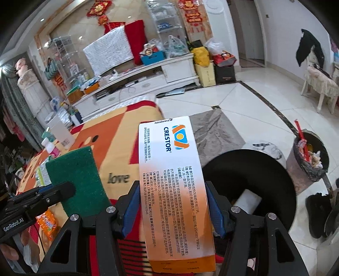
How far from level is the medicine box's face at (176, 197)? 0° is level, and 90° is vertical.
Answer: 18°
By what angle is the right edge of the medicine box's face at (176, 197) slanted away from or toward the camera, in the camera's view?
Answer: 6° toward
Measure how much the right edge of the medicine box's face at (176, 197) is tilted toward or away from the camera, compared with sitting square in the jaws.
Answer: 9° toward
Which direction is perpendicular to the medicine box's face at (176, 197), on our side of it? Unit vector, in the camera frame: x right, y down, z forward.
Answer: [-0.15, -0.51, -0.84]
